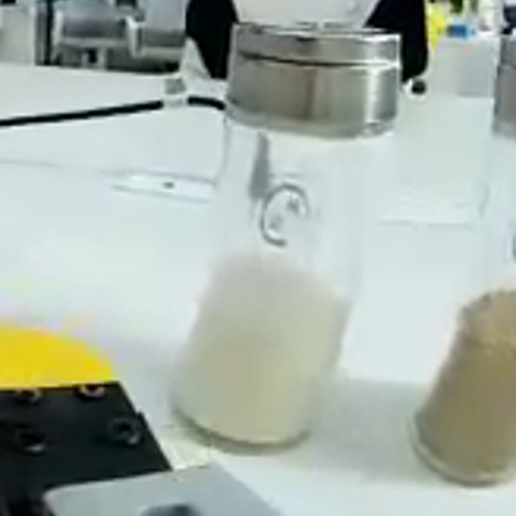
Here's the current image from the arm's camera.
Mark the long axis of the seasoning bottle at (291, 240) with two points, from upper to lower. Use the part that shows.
(313, 29) and (236, 446)
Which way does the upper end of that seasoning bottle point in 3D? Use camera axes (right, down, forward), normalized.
x=0.14, y=-0.92, z=-0.36
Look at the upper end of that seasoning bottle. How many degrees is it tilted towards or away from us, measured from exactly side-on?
Towards us by 22 deg.
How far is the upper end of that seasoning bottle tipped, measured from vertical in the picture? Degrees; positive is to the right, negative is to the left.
10
